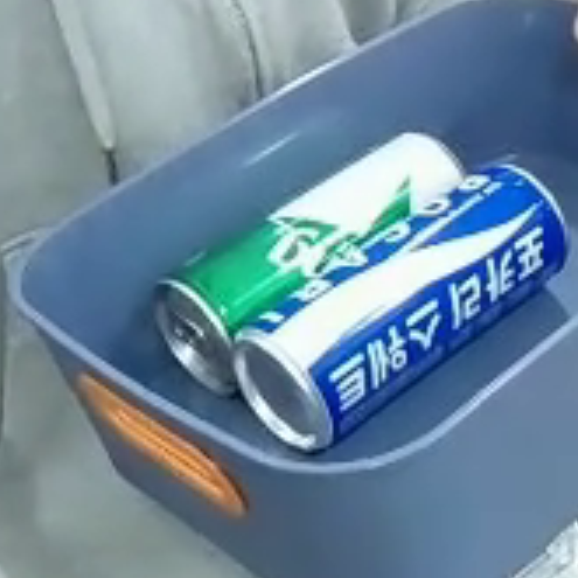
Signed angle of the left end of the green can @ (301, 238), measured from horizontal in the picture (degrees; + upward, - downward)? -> -34
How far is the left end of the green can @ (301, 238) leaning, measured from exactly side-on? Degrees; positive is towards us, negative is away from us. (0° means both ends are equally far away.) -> 27
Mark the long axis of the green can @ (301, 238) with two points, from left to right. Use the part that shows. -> (160, 337) and (445, 144)
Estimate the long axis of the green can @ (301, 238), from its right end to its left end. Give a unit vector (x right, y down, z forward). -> (-0.74, 0.53, -0.41)
